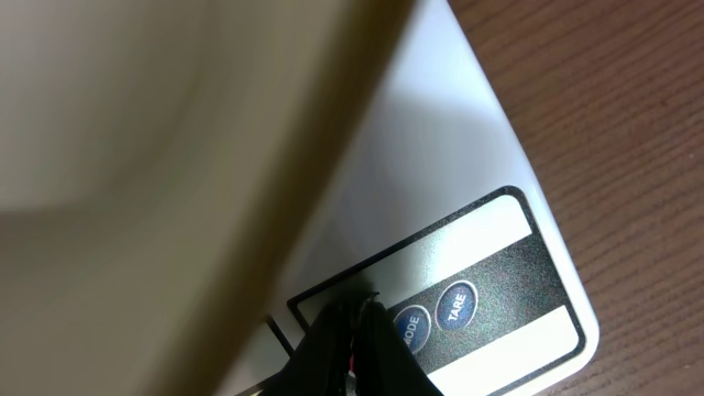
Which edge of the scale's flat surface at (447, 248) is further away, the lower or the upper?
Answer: lower
